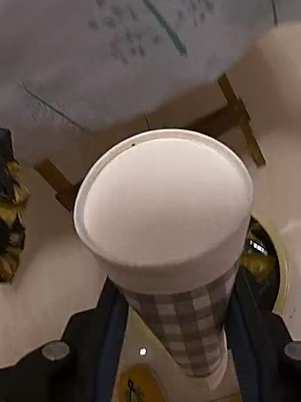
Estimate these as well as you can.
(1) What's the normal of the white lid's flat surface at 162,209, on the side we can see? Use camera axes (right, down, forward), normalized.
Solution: [-0.19, -0.57, -0.80]
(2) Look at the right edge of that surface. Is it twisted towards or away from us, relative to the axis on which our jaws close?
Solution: Towards
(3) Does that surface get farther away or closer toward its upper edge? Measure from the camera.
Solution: Farther away
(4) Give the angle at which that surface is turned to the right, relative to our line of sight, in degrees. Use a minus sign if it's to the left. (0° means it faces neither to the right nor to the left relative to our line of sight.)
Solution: -12
